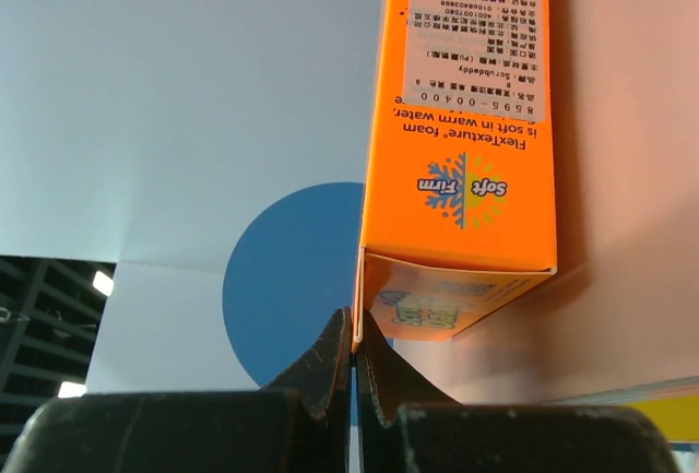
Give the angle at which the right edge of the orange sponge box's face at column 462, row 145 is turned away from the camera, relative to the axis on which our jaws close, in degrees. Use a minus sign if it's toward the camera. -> 2
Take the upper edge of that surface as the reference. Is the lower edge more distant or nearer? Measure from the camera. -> nearer
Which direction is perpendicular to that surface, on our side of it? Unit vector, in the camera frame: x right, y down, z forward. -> x=0.02, y=-0.36, z=-0.93
